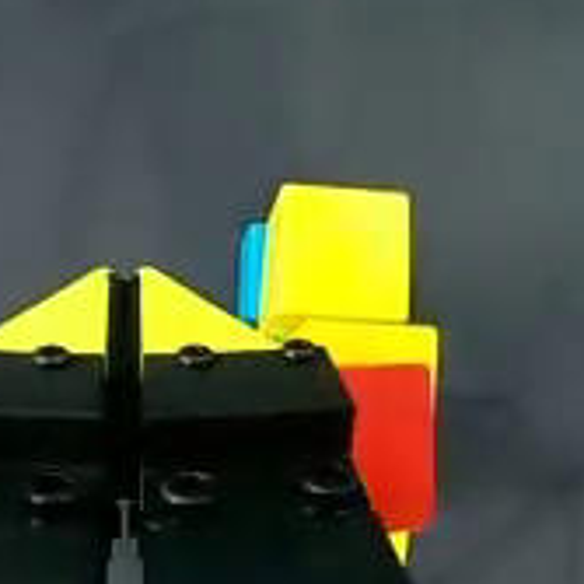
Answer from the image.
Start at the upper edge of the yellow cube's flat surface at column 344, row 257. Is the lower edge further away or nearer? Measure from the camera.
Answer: nearer
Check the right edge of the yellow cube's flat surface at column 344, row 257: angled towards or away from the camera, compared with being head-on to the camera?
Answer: away from the camera
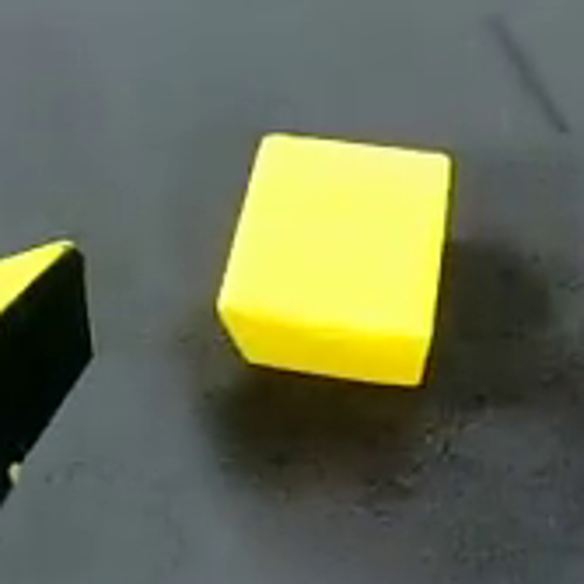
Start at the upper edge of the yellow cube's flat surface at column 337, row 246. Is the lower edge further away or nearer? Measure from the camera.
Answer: nearer
